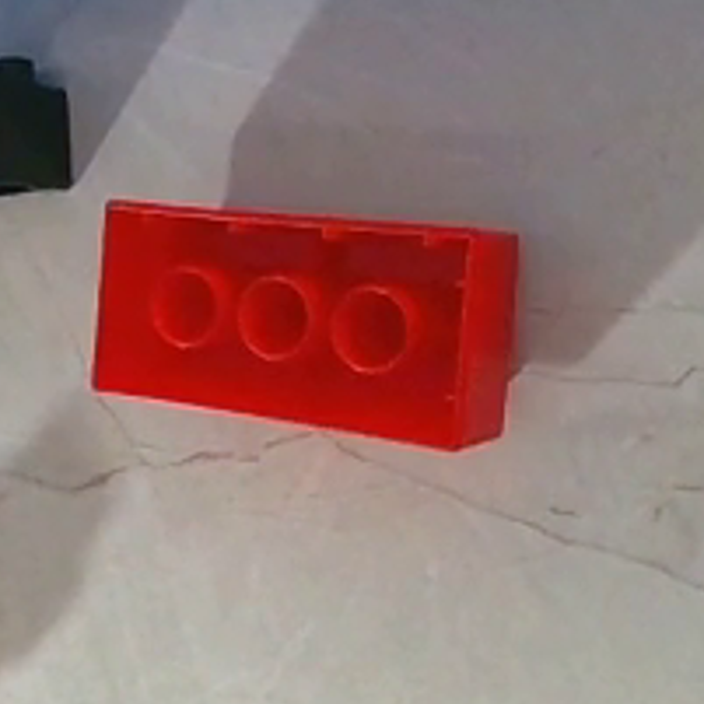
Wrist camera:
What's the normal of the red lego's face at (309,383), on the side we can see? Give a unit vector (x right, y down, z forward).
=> [-0.39, 0.00, -0.92]
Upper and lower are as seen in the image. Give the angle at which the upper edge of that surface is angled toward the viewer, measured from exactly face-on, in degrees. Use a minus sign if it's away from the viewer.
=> 1
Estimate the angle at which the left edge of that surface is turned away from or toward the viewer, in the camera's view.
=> away by 25°
